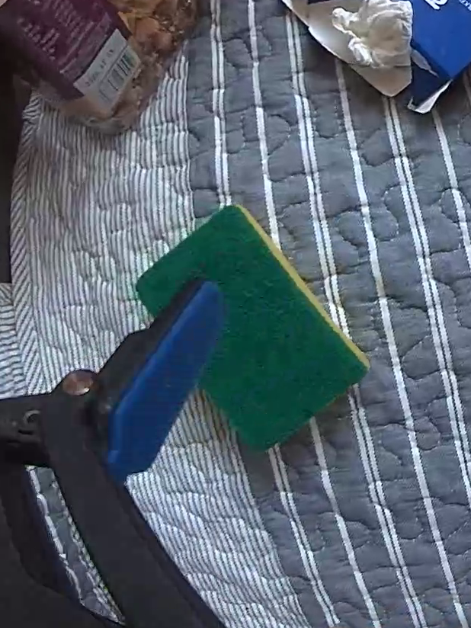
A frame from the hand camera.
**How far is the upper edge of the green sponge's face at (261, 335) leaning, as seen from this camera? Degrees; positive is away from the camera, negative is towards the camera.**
-6

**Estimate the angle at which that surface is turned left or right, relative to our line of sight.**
left by 14°

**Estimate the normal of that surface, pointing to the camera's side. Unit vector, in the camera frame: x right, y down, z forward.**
[-0.29, 0.05, -0.96]

